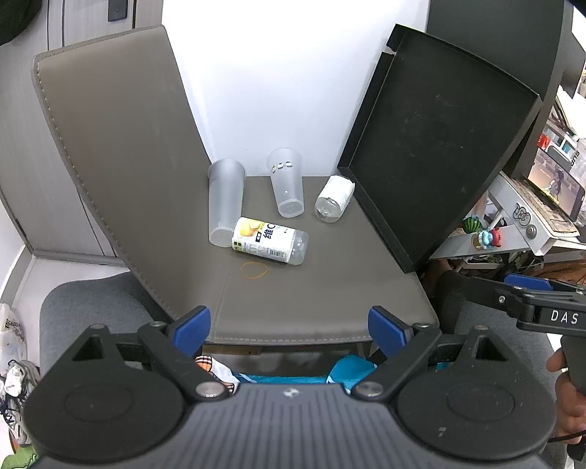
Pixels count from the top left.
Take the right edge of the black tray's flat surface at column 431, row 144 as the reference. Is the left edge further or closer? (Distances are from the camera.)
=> Further.
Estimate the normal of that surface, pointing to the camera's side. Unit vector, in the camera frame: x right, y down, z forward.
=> (-0.92, 0.05, -0.38)
